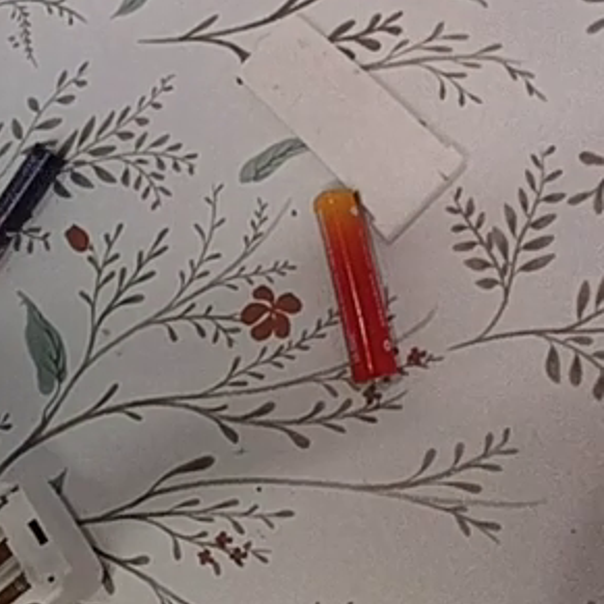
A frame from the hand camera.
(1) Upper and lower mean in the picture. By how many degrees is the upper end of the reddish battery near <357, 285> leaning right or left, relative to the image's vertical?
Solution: 12° left.
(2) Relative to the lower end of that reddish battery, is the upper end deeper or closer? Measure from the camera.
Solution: Deeper.
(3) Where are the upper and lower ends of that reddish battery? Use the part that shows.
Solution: <335, 189> and <375, 382>
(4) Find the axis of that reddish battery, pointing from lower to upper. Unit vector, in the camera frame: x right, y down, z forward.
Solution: [-0.18, -0.95, 0.25]
